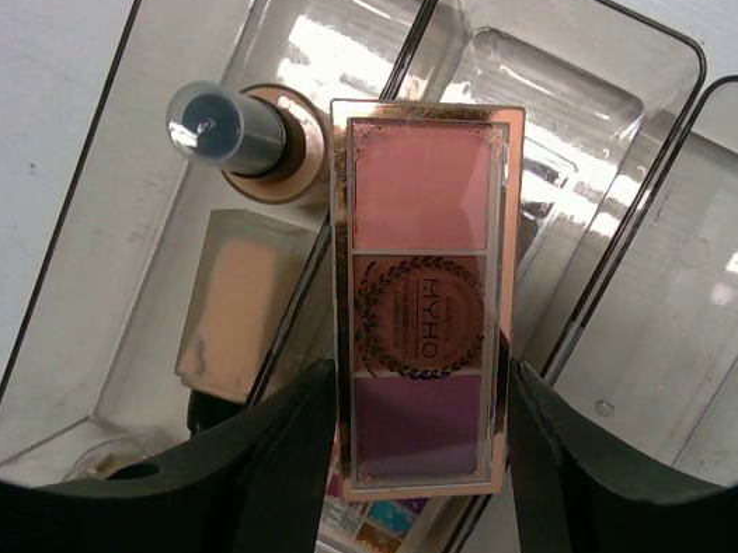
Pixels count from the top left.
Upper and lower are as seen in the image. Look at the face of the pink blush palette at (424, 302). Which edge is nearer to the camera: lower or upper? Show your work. Normal (right, down, forward): x=-0.07, y=0.17, z=-0.98
Result: upper
